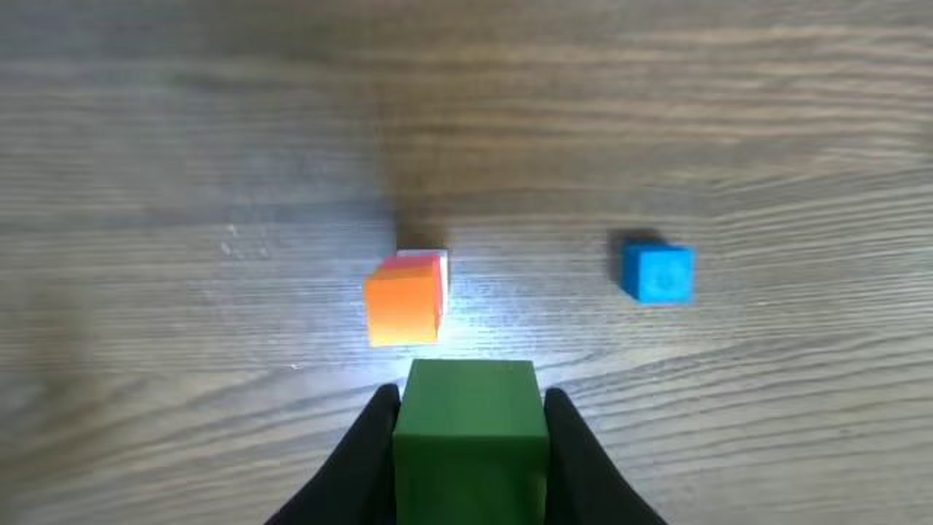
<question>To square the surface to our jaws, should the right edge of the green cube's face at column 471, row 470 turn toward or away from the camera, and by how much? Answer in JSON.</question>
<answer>{"turn": "toward", "degrees": 1}</answer>
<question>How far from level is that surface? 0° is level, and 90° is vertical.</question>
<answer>3°</answer>
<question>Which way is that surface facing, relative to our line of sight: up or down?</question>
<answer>down</answer>
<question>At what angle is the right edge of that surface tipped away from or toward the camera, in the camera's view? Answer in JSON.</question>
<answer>{"direction": "away", "degrees": 1}</answer>
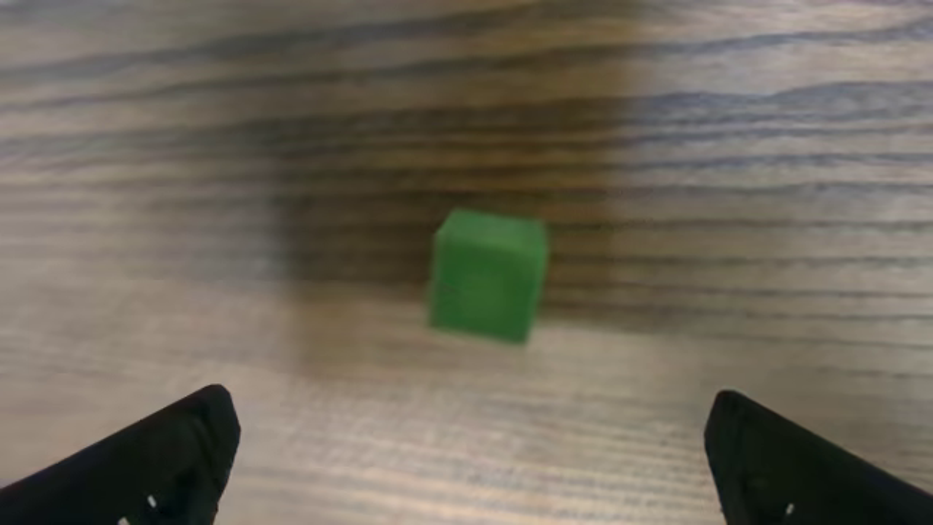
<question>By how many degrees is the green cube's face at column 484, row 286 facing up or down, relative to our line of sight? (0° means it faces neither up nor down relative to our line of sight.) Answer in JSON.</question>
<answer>{"direction": "down", "degrees": 17}</answer>
